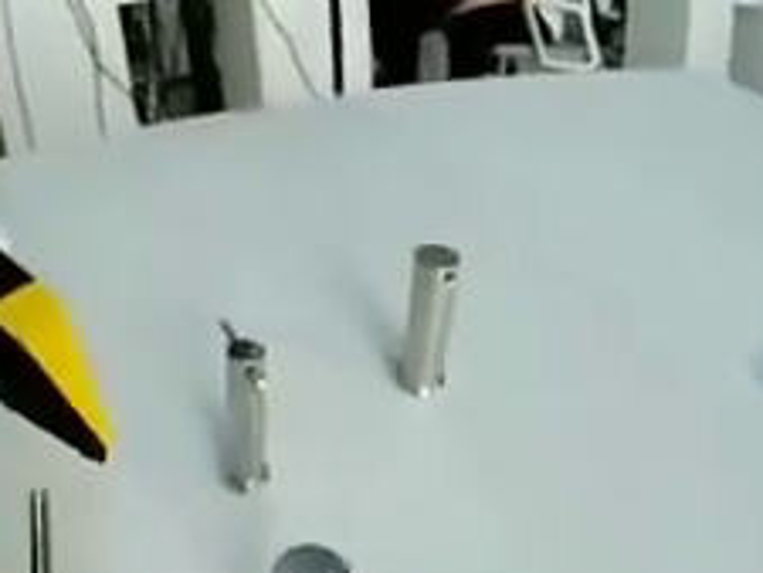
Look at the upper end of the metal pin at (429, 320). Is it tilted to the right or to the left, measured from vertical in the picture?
Right

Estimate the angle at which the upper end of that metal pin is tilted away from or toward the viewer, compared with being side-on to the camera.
34° toward

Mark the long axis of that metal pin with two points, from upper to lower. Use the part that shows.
(440, 245) and (416, 395)

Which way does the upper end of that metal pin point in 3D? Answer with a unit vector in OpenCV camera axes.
x=0.10, y=-0.85, z=-0.52

